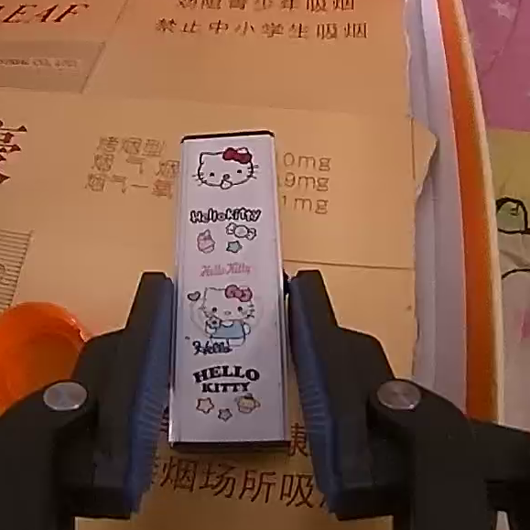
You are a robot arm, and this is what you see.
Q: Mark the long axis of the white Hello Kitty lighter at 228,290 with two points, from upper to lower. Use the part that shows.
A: 224,132 and 233,447
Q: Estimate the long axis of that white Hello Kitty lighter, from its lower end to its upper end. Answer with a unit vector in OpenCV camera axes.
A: x=-0.06, y=-0.92, z=0.38
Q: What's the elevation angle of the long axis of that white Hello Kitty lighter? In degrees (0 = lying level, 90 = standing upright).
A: 2°.
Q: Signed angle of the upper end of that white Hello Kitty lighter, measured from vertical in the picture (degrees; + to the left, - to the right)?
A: 2
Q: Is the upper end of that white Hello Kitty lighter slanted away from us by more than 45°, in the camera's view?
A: No.
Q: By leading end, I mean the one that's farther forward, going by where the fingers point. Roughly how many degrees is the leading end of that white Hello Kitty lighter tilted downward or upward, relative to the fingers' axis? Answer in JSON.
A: {"direction": "up", "degrees": 40}
